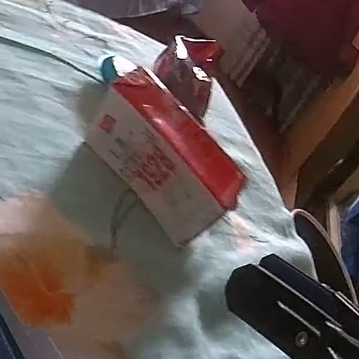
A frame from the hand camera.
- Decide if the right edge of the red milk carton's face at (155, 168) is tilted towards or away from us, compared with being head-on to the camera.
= towards
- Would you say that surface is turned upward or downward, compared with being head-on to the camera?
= down
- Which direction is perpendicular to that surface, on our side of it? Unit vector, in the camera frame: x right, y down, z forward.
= x=-0.49, y=0.46, z=-0.74
